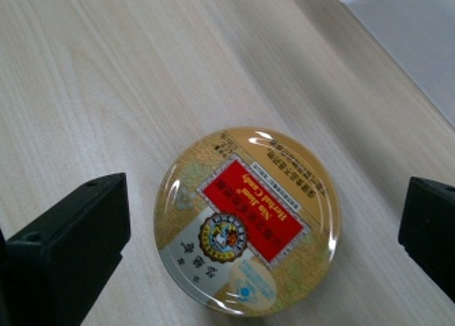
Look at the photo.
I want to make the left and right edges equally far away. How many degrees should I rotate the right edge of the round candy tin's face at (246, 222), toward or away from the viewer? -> turn it 1 degree away from the viewer
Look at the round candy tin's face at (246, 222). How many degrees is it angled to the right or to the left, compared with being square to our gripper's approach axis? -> 4 degrees left
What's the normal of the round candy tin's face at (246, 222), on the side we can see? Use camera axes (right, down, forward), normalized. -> x=-0.07, y=-0.23, z=-0.97
